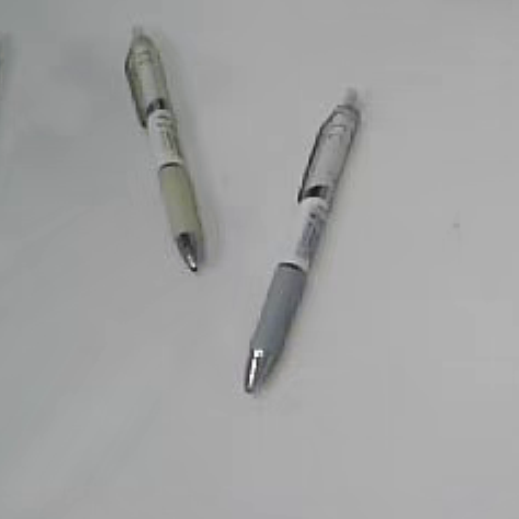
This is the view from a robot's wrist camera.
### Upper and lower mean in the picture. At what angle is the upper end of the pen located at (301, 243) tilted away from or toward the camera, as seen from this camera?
away from the camera by 30 degrees

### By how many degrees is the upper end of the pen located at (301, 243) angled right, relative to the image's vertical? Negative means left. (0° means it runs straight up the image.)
18

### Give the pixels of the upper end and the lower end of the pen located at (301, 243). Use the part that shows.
(351, 90) and (252, 393)

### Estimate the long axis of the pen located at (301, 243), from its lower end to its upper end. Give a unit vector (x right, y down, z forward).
[0.29, -0.83, 0.47]

